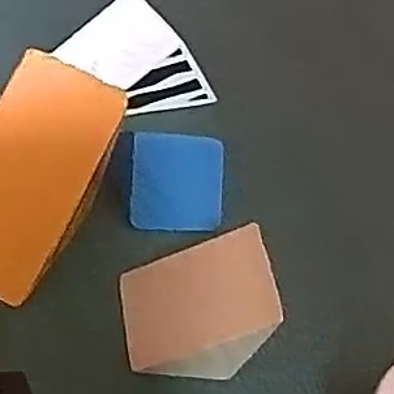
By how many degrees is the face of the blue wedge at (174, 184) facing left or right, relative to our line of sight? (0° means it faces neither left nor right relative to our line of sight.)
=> right by 27°
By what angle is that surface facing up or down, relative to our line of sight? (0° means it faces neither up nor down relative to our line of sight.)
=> up by 5°
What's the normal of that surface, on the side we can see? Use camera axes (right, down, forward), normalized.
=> (0.48, -0.07, -0.88)
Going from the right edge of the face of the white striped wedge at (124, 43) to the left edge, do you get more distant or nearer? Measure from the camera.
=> more distant
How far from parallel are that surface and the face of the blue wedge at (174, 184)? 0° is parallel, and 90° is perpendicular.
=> 45°
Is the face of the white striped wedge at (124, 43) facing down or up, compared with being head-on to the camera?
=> up
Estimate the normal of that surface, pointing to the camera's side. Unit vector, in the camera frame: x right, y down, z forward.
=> (-0.24, -0.33, -0.91)
